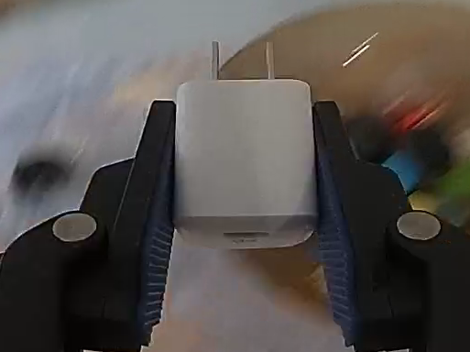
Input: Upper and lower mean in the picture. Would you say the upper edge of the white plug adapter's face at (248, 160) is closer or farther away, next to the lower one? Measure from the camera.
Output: farther away
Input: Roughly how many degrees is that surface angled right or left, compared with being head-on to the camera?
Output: right by 1°
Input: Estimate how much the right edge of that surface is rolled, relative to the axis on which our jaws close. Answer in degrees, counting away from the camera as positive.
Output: -1
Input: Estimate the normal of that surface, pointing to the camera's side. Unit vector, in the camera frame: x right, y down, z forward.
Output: x=-0.01, y=-0.23, z=-0.97
